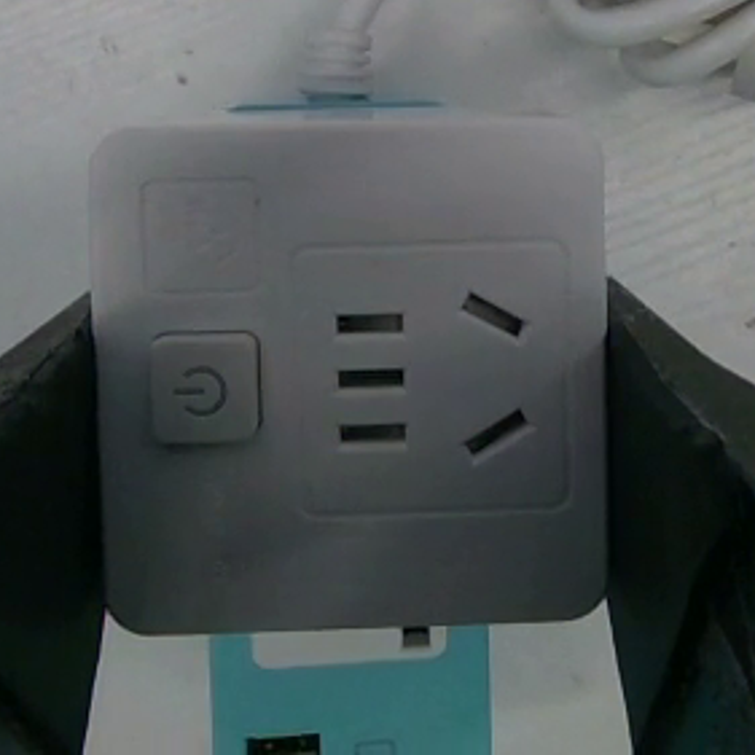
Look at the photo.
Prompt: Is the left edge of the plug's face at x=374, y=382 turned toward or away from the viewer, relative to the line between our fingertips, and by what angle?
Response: 2° toward

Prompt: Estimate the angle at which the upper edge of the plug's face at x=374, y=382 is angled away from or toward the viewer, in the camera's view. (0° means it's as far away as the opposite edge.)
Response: 16° toward

